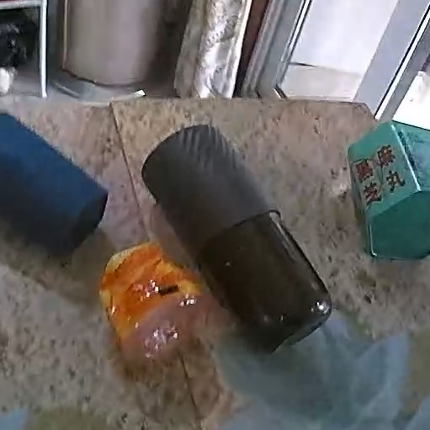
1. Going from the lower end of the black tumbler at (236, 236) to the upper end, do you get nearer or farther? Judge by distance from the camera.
Farther
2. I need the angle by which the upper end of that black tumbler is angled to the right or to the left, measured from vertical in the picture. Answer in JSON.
{"direction": "left", "degrees": 31}
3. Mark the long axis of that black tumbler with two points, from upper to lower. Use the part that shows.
(172, 134) and (296, 341)
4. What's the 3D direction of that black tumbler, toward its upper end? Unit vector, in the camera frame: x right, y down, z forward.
[-0.48, -0.80, 0.35]
